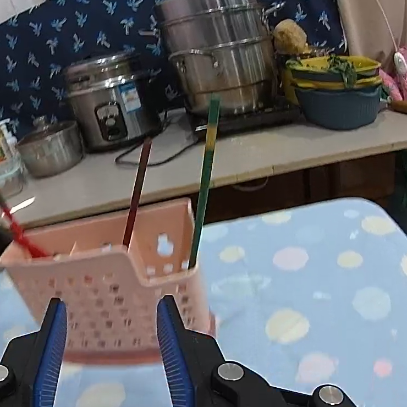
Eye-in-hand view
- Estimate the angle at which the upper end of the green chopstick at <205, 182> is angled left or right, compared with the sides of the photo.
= Right by 8°.
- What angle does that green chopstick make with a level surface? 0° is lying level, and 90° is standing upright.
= 71°.
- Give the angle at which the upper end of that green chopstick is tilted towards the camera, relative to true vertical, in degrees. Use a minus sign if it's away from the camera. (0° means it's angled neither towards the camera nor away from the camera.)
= 2
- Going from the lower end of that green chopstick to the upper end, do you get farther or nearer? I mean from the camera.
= Nearer.
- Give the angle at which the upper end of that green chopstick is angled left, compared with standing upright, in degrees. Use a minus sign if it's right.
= -19
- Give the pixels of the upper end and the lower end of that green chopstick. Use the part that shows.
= <215, 95> and <191, 269>
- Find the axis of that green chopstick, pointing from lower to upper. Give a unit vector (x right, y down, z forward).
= [0.14, -0.88, -0.45]
